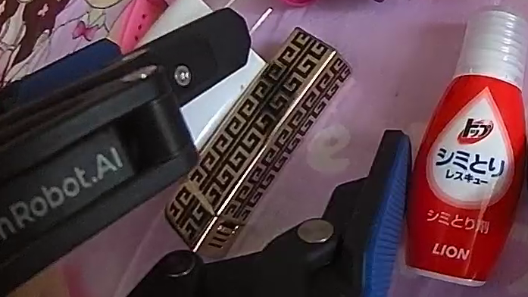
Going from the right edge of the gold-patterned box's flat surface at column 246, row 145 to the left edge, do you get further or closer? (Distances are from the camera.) further
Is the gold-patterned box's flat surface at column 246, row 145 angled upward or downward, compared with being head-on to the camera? upward
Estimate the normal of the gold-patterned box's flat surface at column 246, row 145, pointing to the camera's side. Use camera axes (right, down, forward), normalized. x=-0.55, y=-0.32, z=-0.77
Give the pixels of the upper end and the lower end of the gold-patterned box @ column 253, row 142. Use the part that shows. column 326, row 42 and column 184, row 244
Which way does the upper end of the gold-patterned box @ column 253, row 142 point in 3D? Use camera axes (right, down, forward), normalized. x=0.59, y=-0.80, z=-0.09
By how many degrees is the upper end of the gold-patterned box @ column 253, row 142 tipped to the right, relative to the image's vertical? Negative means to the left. 35
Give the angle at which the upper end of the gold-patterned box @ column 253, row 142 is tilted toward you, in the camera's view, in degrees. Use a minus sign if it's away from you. 6
